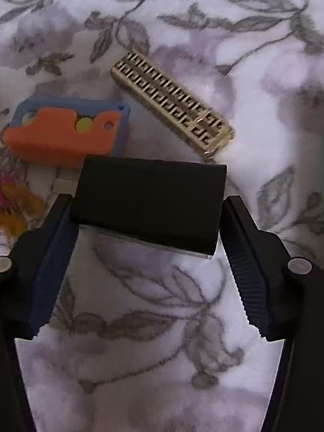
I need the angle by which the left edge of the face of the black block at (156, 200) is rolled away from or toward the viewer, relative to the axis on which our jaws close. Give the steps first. Normal (right, down, forward): x=-0.22, y=-0.21, z=-0.95
Line between the fingertips: x=1.00, y=-0.01, z=0.05
Result: 16° away from the viewer
